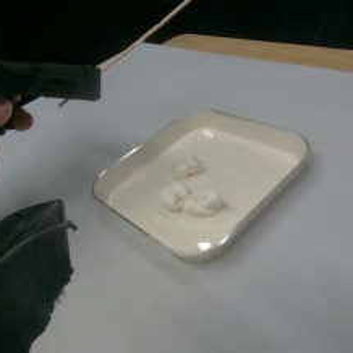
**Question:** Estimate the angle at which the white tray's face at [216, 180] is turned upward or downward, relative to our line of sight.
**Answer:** 50 degrees up

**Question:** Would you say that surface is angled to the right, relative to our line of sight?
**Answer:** No

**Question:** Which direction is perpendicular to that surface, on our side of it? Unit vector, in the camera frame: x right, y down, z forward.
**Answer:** x=-0.27, y=-0.76, z=-0.59

